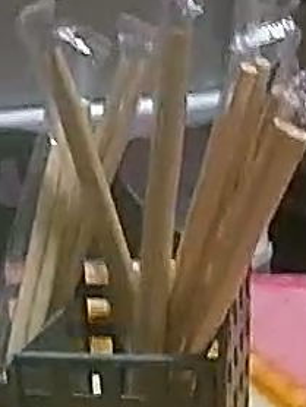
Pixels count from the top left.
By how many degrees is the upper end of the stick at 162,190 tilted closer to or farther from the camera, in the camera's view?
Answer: Closer by 10 deg
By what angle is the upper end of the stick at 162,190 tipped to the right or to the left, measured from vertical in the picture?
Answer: Right by 5 deg
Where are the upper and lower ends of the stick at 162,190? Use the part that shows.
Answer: 177,27 and 148,354
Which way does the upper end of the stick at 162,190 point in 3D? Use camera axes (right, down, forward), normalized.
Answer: [0.08, -0.98, -0.19]
